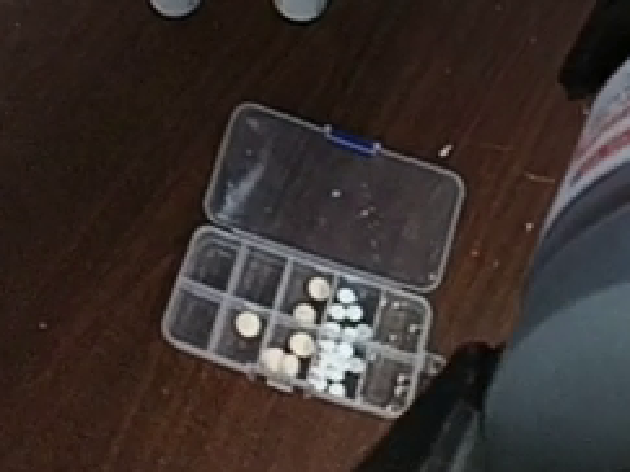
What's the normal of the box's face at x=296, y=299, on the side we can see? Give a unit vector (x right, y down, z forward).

x=0.00, y=-0.24, z=-0.97

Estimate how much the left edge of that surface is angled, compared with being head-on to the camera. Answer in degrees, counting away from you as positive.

2

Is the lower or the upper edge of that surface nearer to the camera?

Lower

